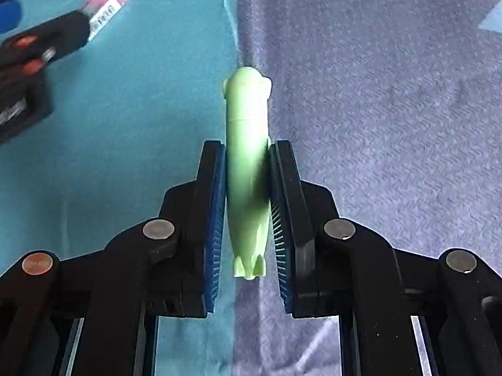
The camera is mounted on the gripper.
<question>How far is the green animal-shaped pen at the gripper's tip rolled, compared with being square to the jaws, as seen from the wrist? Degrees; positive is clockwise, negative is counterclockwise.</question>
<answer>-2</answer>
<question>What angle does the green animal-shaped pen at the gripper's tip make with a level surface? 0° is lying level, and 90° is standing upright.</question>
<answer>11 degrees</answer>
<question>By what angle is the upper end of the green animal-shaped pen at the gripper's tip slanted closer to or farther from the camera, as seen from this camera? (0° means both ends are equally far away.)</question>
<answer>Farther from the camera by 5 degrees</answer>
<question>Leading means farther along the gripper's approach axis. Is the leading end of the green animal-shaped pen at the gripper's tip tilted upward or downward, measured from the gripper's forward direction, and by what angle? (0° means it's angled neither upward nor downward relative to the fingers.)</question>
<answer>Upward by 53 degrees</answer>
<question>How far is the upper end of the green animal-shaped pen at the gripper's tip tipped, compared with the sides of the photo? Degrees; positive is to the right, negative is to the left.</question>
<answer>-2</answer>
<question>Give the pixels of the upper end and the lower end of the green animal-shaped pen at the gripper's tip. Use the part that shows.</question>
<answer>(245, 66) and (251, 279)</answer>
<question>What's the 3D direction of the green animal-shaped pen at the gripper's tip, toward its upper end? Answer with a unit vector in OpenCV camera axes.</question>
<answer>x=-0.03, y=-1.00, z=0.05</answer>
